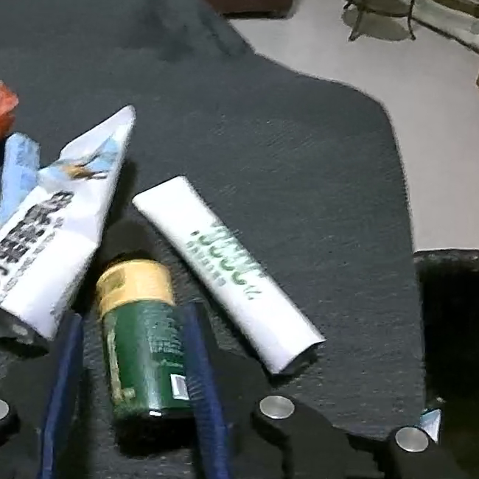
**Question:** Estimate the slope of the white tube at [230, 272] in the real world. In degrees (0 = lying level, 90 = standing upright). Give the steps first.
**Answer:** Ends: lower [305, 364]; upper [153, 180]
Axis, upper to lower (right, down, forward): x=0.54, y=0.59, z=-0.60
Up: x=0.10, y=-0.63, z=-0.77
Result: 9 degrees

